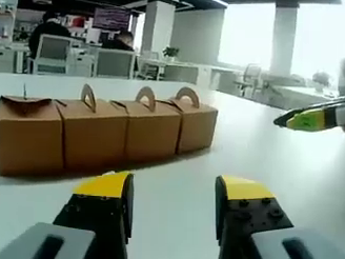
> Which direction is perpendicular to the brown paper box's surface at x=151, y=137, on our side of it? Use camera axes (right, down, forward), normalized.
[0.58, 0.35, -0.73]
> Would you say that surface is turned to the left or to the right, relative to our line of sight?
To the right.
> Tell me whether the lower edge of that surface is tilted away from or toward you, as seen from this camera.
Away from me.
